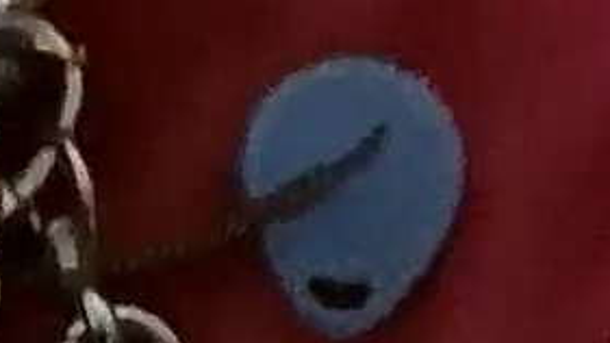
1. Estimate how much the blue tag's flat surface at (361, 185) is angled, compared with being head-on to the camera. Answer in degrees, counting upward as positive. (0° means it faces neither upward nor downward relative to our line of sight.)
10
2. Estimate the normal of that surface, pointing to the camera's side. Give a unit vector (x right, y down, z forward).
x=-0.02, y=-0.19, z=-0.98
